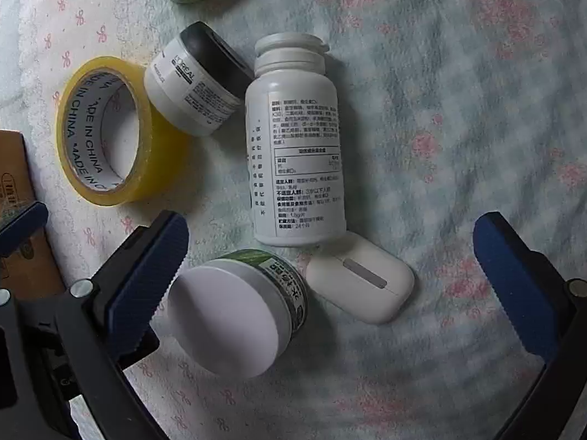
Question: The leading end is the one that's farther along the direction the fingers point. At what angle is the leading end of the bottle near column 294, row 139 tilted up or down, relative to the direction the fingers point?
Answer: 64 degrees up.

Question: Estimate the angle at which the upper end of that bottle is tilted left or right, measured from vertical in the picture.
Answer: 3 degrees left.

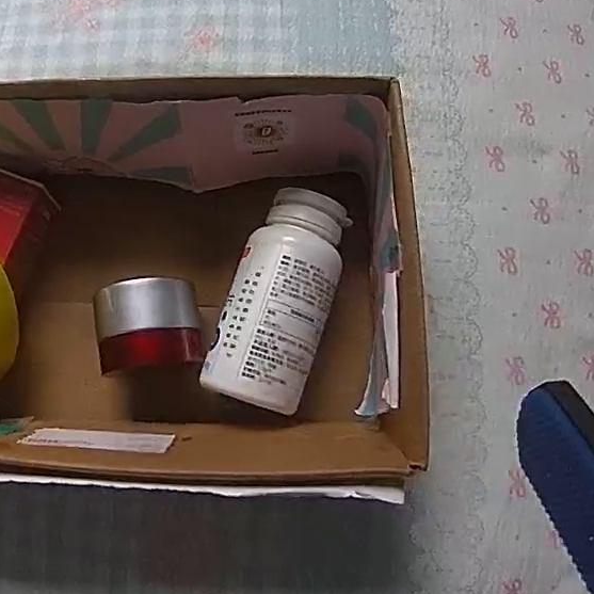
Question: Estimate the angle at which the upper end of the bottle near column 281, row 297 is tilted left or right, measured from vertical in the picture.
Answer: 17 degrees right.

